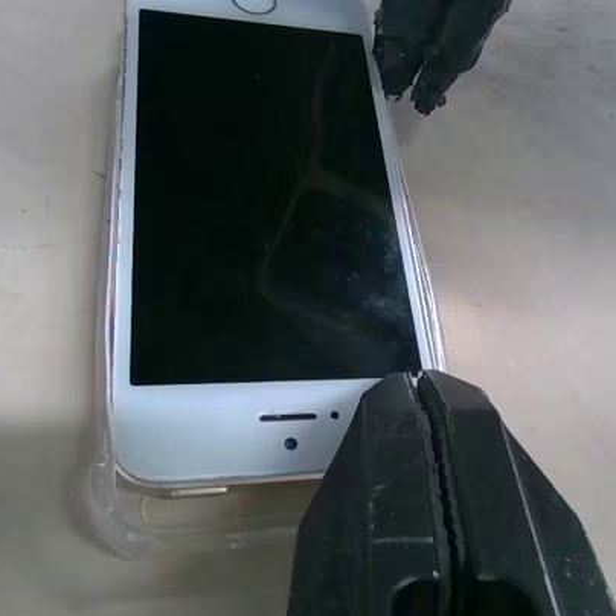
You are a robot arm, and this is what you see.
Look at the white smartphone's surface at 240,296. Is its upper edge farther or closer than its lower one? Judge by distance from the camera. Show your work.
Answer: Normal (right, down, forward): x=0.08, y=-0.53, z=-0.84
Result: Farther
